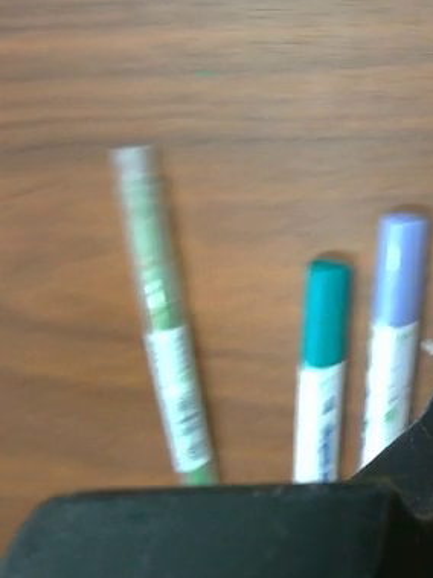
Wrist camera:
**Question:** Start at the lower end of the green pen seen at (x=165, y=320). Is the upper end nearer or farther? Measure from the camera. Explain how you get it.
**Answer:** Ends: upper (x=132, y=146); lower (x=198, y=488)
Axis, lower to upper (right, down, forward): [-0.14, -0.97, -0.19]
Result: nearer

